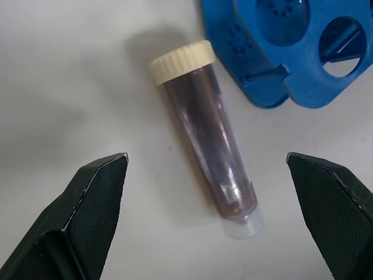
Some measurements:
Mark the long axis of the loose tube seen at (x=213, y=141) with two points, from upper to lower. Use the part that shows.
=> (x=176, y=49) and (x=251, y=236)
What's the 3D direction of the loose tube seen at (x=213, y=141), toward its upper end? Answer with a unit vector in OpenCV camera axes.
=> (-0.38, -0.88, -0.30)
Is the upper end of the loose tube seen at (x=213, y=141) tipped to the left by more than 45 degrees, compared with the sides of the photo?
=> No.
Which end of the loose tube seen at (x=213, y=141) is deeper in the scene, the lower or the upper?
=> Lower.
